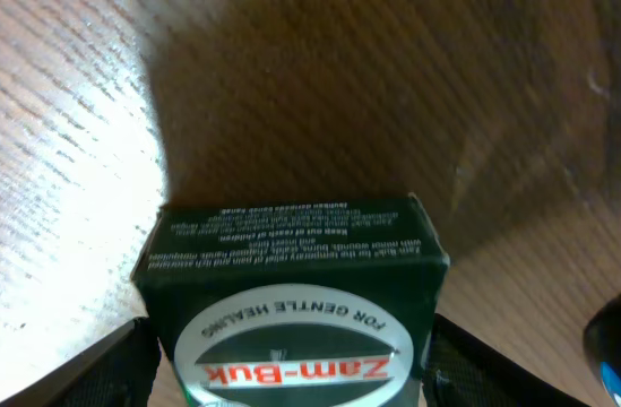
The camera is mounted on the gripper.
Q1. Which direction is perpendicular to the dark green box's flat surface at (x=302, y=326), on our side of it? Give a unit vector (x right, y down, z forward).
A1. x=0.09, y=0.43, z=-0.90

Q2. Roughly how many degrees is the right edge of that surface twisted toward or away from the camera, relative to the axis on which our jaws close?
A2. 1 deg away

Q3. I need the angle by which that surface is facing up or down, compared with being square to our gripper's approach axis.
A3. 0 deg

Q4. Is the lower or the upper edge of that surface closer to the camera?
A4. upper

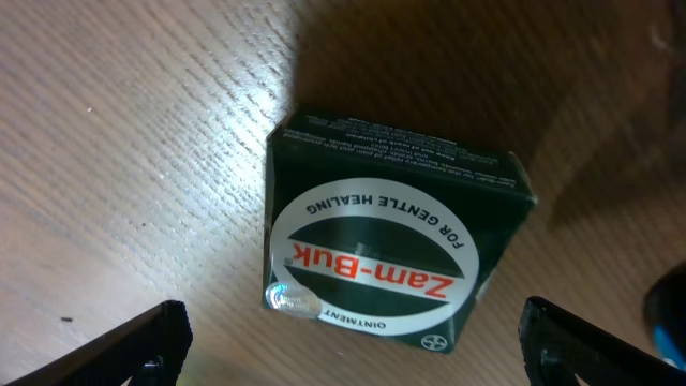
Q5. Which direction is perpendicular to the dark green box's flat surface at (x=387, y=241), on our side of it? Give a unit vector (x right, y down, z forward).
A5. x=-0.15, y=0.52, z=-0.84

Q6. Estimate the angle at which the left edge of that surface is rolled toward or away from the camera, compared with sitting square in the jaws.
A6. 8 deg away

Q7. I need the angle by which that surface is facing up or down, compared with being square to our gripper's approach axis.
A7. 6 deg down

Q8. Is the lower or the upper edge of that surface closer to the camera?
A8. upper

